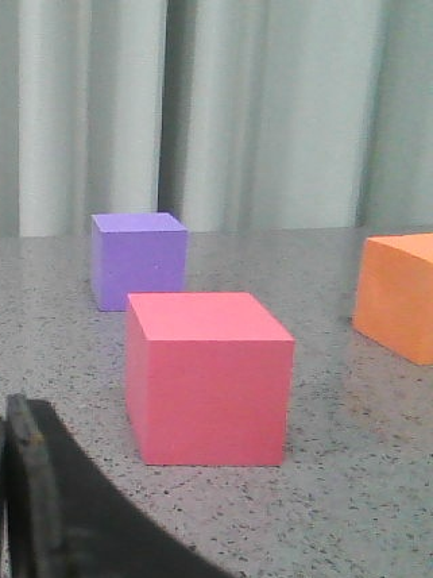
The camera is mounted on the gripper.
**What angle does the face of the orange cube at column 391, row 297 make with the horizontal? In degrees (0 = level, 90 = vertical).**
90°.

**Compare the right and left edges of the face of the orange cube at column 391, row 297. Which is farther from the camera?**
Left.

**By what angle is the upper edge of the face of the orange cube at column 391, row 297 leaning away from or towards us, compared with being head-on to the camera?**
Towards by 8°.

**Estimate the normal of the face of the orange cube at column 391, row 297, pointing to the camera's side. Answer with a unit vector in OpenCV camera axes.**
[-0.89, 0.08, -0.44]

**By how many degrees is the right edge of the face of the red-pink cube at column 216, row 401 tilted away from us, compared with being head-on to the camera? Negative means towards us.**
14

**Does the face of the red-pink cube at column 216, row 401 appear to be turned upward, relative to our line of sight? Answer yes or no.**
No.

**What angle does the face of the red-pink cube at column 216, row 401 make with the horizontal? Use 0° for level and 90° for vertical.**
90°.

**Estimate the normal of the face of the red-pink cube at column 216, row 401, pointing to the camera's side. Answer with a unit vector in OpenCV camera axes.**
[0.23, 0.32, -0.92]

